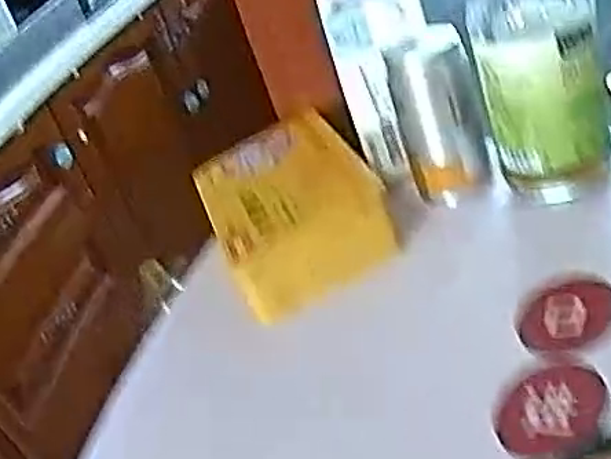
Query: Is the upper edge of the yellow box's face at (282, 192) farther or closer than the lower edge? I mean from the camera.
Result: farther
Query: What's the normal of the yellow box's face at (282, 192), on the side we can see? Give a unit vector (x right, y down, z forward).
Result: [-0.37, -0.79, -0.49]
